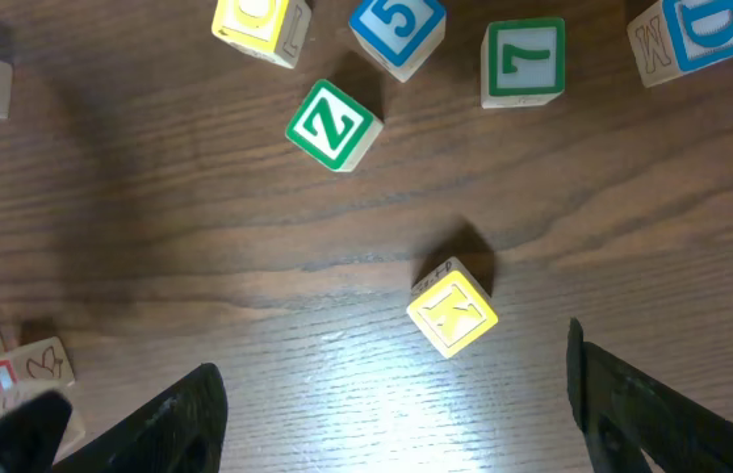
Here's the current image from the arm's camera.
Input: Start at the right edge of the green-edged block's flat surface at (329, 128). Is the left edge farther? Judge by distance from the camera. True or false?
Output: true
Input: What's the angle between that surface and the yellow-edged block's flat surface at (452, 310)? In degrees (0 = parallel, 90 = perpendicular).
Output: 0 degrees
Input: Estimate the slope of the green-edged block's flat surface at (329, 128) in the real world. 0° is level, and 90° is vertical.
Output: 1 degree
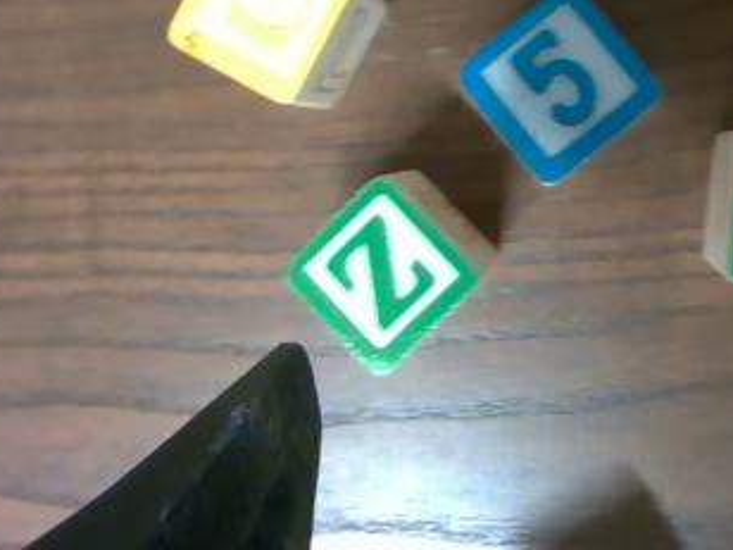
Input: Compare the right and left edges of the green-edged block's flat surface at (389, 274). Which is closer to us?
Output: right
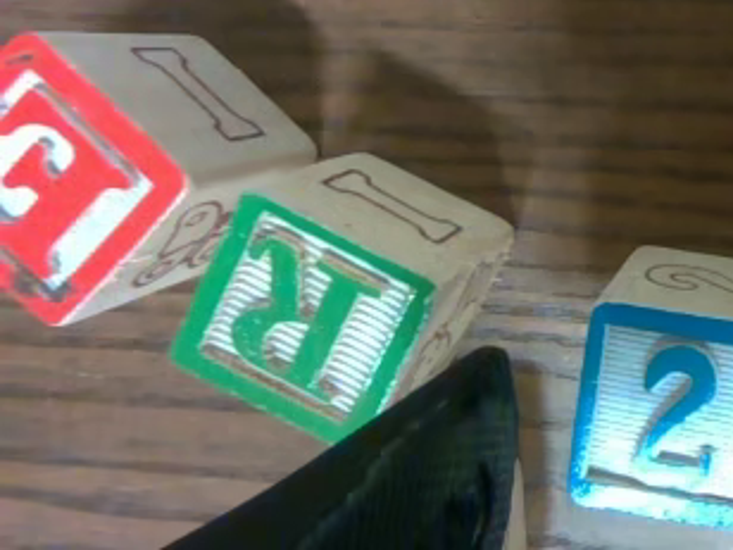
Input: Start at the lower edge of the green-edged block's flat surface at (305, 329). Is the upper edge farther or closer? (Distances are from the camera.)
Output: closer
